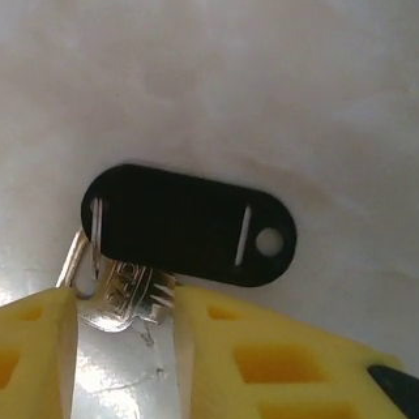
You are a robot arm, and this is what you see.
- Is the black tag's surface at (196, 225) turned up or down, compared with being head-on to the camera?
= down
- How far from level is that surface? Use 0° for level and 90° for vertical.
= 2 degrees
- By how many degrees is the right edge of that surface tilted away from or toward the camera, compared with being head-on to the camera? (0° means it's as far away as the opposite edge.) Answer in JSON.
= {"direction": "away", "degrees": 5}
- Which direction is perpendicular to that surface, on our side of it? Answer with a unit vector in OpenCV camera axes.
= [0.12, 0.17, -0.98]
